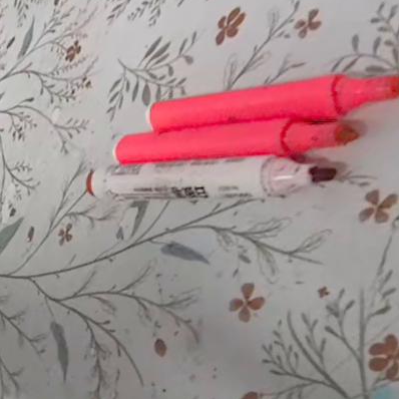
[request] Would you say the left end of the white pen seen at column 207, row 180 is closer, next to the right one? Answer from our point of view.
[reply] No
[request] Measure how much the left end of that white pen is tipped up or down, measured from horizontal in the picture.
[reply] 3 degrees down
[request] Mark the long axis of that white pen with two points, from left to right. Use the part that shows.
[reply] column 87, row 186 and column 338, row 173
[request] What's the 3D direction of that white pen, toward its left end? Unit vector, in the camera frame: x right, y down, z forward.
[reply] (-0.76, 0.01, 0.65)
